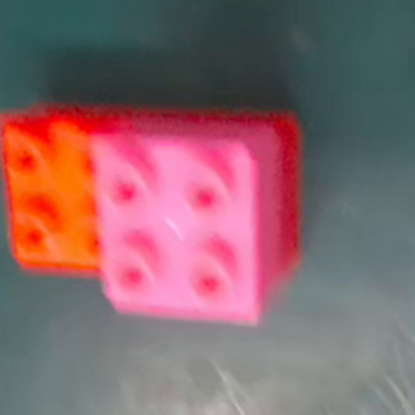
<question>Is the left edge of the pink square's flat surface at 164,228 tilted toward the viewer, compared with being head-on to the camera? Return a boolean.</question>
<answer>False</answer>
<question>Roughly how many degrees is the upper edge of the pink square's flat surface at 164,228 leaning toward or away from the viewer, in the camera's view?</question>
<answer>Toward by 11°.</answer>
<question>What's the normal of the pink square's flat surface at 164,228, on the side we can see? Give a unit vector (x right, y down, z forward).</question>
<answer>[-0.26, 0.16, -0.95]</answer>
